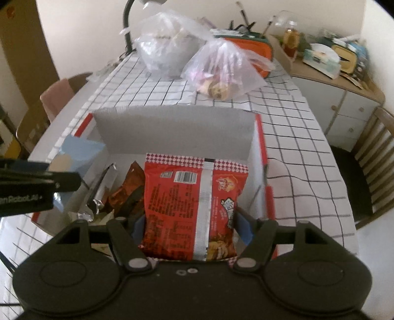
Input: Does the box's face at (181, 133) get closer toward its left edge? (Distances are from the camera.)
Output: no
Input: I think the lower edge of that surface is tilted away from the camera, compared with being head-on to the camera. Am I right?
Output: yes
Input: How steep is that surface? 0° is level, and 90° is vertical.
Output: 86°
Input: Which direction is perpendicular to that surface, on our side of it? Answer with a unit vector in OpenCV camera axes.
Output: x=-0.10, y=0.73, z=-0.67
